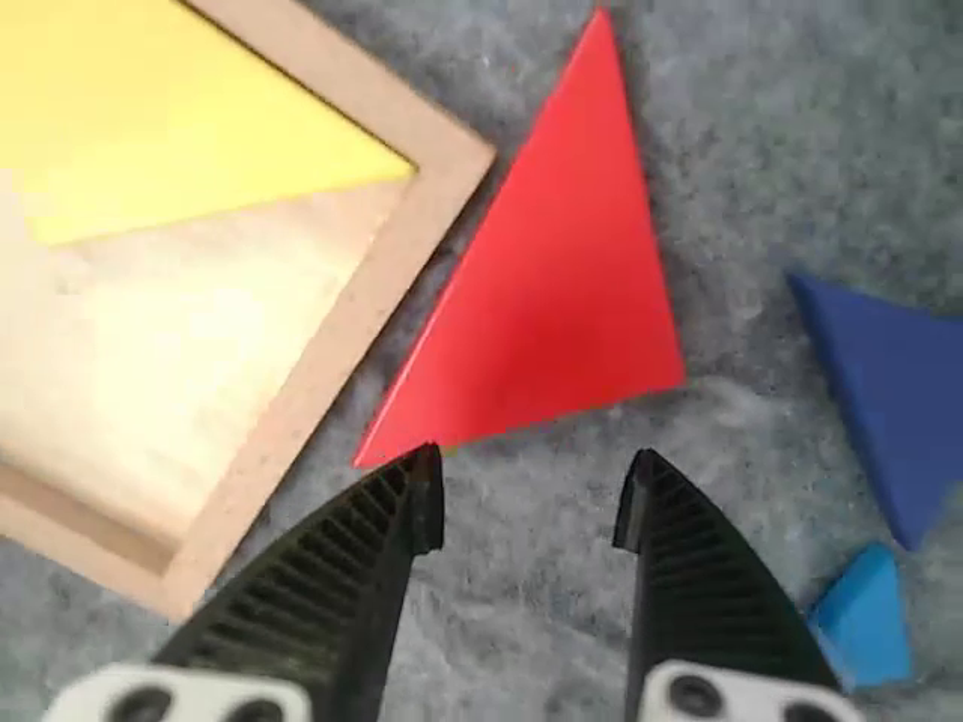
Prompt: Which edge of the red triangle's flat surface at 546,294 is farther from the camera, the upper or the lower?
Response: Lower.

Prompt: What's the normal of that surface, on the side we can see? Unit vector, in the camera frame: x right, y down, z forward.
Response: [-0.03, 0.27, -0.96]

